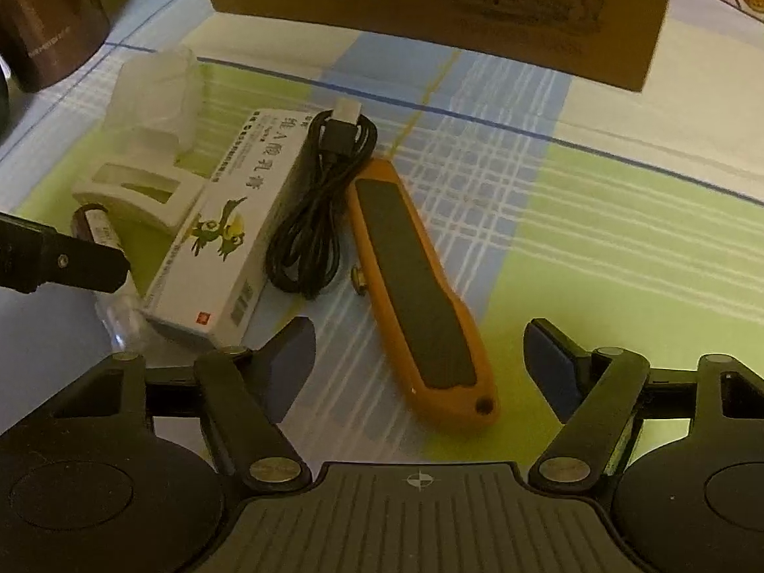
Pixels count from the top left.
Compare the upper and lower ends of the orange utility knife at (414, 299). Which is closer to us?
lower
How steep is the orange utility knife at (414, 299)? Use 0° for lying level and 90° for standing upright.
2 deg
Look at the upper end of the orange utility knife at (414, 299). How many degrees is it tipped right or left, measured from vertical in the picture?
22 deg left
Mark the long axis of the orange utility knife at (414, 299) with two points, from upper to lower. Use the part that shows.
(361, 163) and (470, 433)
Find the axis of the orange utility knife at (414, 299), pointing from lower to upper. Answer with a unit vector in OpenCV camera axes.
x=-0.29, y=-0.81, z=0.51
